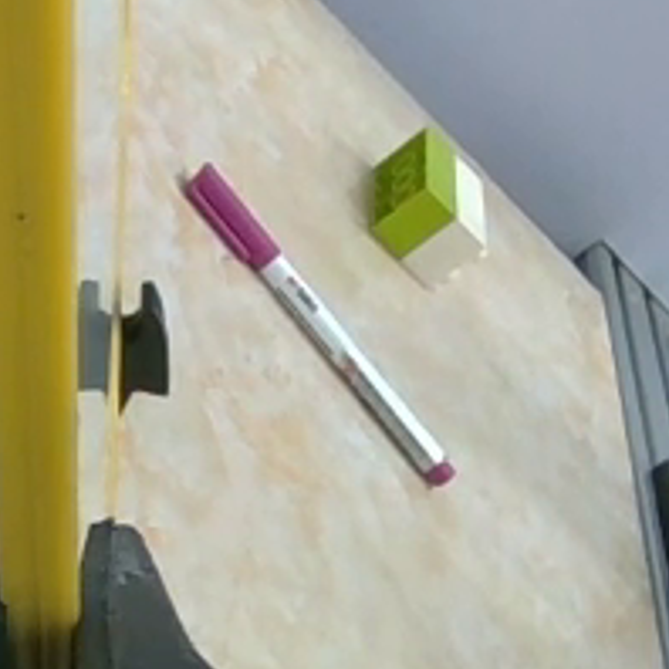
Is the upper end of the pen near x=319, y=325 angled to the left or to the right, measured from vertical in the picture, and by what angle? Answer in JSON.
{"direction": "left", "degrees": 40}
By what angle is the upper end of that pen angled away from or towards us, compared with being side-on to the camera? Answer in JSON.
{"direction": "towards", "degrees": 6}
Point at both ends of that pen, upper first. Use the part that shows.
x=193, y=173 and x=448, y=480
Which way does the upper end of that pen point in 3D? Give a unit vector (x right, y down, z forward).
x=-0.63, y=-0.77, z=-0.11
